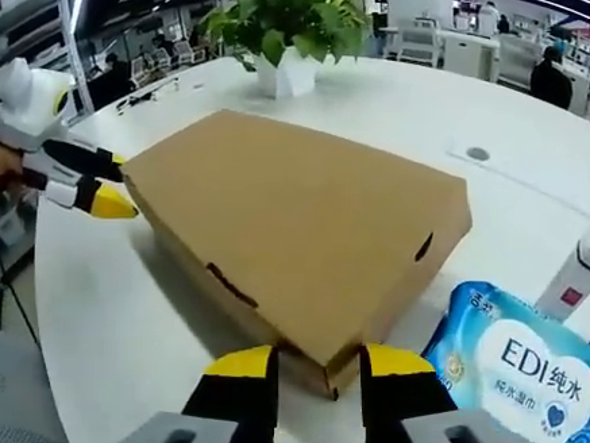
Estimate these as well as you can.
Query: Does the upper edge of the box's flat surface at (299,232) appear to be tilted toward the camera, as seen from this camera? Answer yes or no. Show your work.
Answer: Normal (right, down, forward): (-0.17, -0.71, -0.68)
Result: No.
